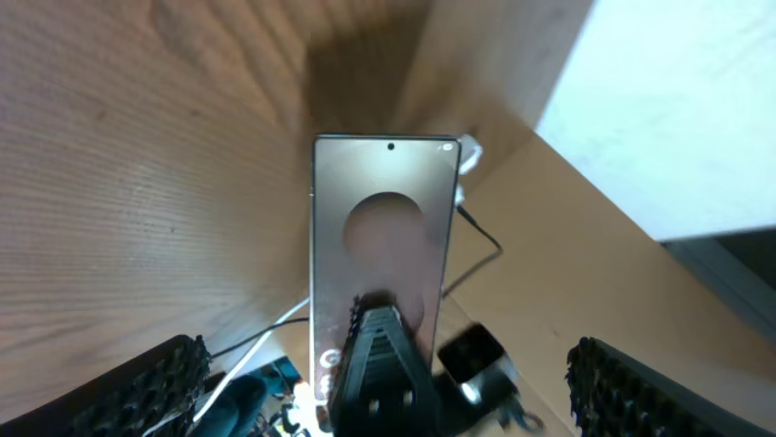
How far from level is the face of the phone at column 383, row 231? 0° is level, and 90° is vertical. 48 degrees
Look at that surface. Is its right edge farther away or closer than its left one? farther away
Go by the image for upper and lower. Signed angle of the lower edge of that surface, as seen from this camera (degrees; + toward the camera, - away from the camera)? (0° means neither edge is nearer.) -26
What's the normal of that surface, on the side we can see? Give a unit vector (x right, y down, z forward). x=0.29, y=0.39, z=-0.87
